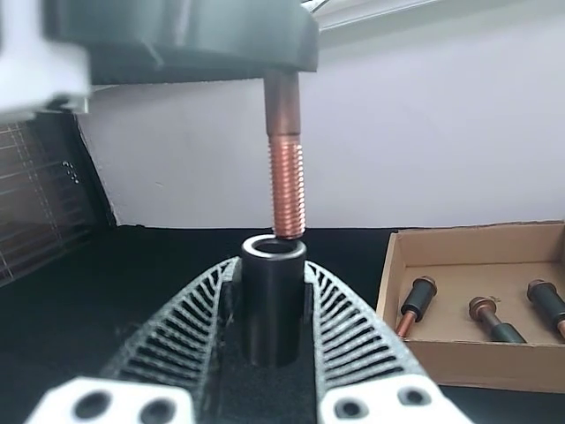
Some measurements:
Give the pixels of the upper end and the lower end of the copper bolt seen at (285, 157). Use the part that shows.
(279, 70) and (292, 238)

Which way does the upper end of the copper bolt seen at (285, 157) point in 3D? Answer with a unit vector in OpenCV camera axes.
x=-0.08, y=-0.94, z=-0.32

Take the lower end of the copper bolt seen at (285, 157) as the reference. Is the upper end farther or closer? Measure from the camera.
closer

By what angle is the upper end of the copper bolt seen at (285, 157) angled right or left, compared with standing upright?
right by 9 deg

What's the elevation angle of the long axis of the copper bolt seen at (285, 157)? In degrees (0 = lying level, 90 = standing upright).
81 deg

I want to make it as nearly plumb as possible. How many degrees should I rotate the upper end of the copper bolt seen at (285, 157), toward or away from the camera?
turn it toward the camera by 2 deg

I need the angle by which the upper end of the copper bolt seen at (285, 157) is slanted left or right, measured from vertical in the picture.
left by 5 deg

